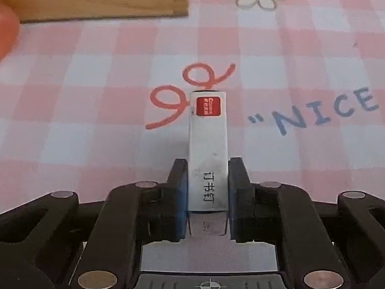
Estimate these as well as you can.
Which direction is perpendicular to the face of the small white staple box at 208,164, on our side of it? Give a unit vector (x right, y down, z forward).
[-0.07, -0.55, -0.83]

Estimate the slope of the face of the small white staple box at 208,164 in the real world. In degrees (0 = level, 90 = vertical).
3 degrees

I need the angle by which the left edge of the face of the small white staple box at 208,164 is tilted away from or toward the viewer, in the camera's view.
2 degrees away

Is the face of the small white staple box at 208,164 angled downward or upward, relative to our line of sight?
up

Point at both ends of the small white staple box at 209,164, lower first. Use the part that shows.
207,237 and 210,90

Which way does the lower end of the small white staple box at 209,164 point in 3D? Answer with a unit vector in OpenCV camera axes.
[-0.05, 0.85, -0.53]

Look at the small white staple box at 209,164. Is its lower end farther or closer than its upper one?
closer

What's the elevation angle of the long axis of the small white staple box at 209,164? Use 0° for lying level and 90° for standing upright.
0 degrees

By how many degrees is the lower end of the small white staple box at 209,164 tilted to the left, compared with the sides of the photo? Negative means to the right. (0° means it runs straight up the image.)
1

